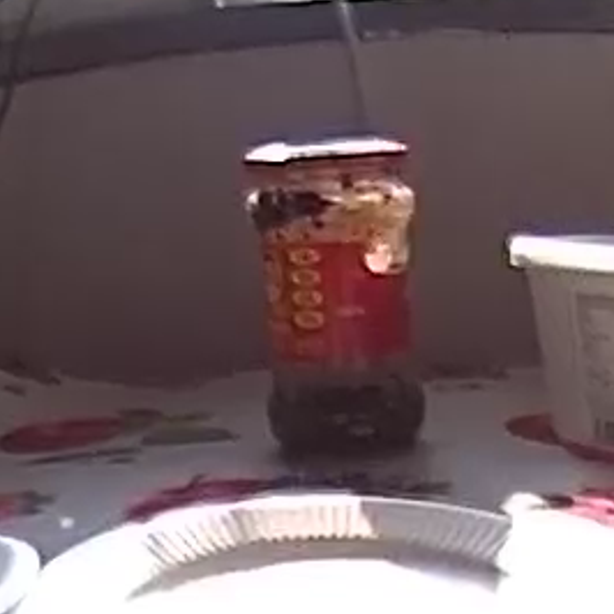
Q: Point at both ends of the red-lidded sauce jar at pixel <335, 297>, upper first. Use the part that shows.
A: <330, 138> and <341, 459>
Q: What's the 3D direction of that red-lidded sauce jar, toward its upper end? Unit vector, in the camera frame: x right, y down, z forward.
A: x=-0.04, y=-0.99, z=-0.12
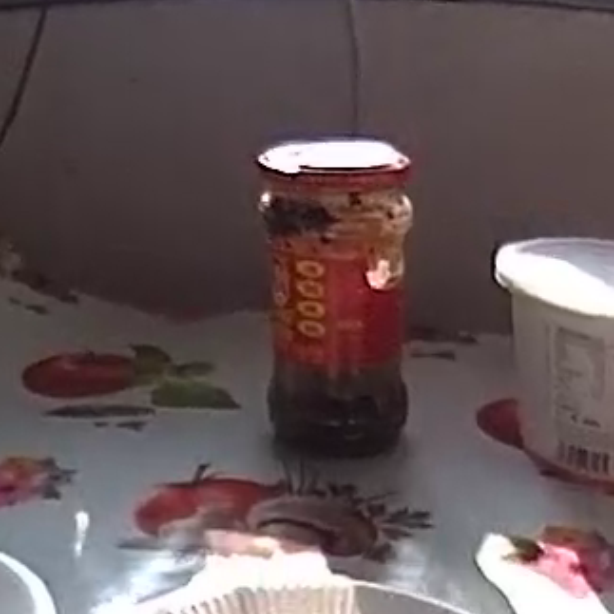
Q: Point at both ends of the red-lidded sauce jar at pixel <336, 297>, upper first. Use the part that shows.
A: <327, 136> and <342, 459>
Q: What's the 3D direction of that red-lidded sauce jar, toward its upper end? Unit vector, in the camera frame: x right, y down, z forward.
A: x=-0.04, y=-0.96, z=-0.29
